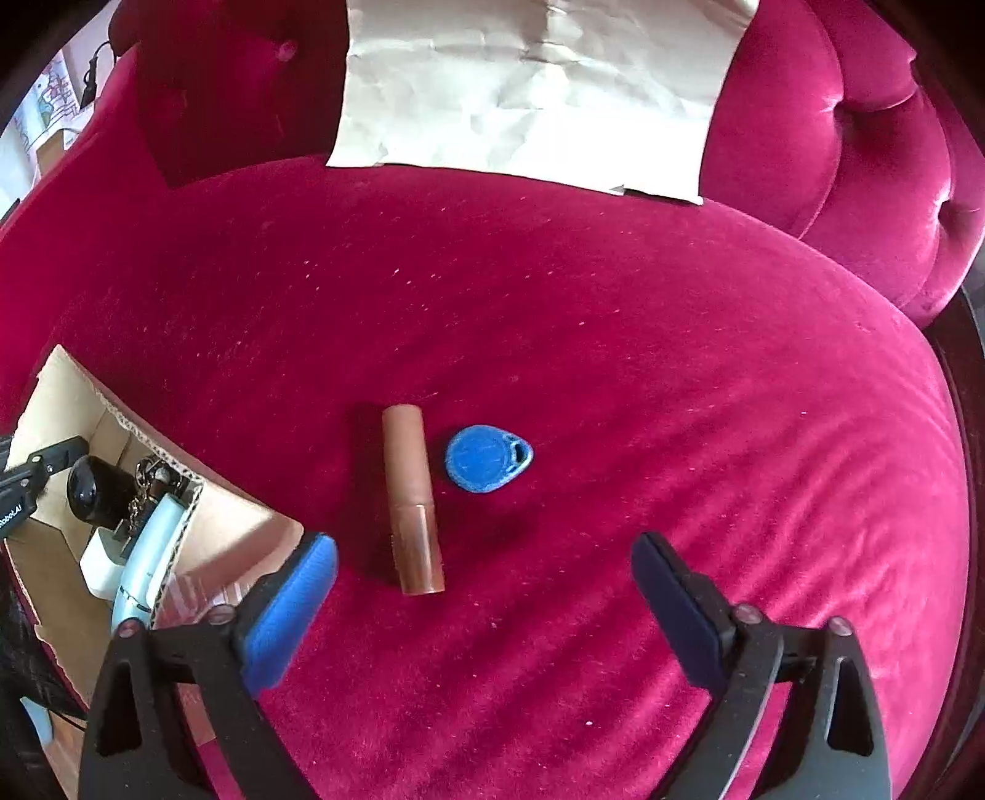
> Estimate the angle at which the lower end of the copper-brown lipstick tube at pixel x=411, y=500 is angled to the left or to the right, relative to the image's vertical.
6 degrees to the right
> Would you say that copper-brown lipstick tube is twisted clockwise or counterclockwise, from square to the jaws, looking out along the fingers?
counterclockwise
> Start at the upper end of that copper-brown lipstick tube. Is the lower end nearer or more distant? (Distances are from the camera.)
nearer
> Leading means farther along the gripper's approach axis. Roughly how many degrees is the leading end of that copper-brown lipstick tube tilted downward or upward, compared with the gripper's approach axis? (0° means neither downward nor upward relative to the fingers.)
54 degrees upward
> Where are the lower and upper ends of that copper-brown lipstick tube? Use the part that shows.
x=423, y=595 and x=403, y=404
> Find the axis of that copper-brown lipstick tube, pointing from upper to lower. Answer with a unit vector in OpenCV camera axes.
(0.16, 0.90, -0.41)
